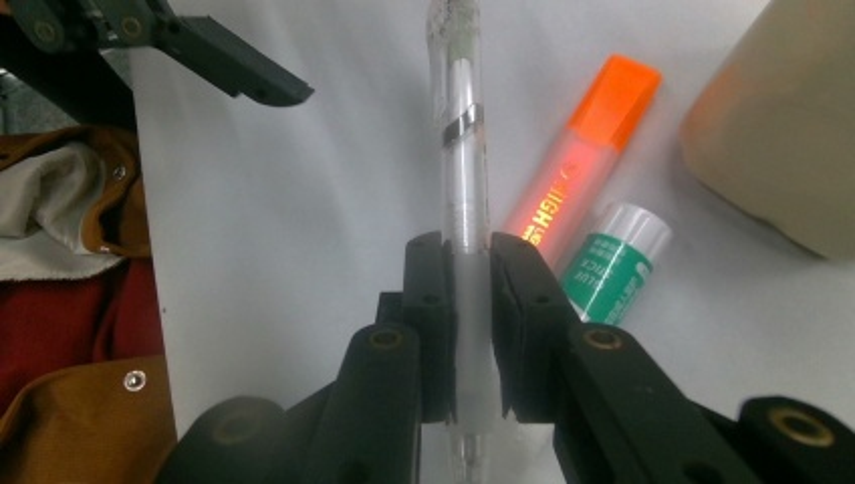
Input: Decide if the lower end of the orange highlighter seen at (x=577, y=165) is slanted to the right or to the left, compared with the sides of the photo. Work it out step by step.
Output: Ends: lower (x=524, y=254); upper (x=638, y=62)
Result: Left.
